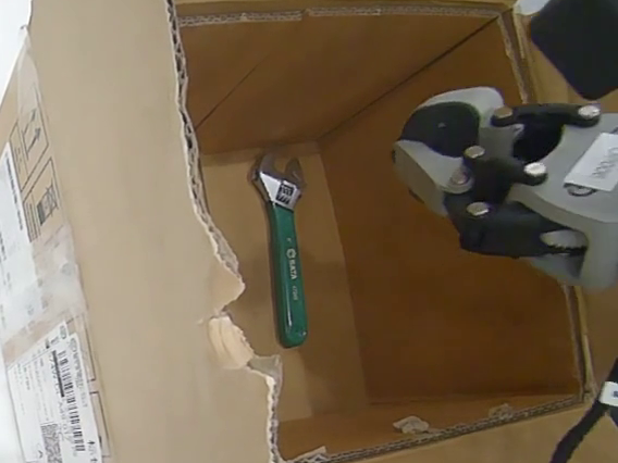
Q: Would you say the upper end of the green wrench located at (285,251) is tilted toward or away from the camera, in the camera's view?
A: away from the camera
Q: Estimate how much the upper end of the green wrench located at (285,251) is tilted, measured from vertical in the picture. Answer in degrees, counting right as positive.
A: -4
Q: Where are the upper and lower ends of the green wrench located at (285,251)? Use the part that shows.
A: (277,150) and (291,347)
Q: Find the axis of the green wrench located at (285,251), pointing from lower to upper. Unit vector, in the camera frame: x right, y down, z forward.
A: [-0.14, -0.95, 0.28]
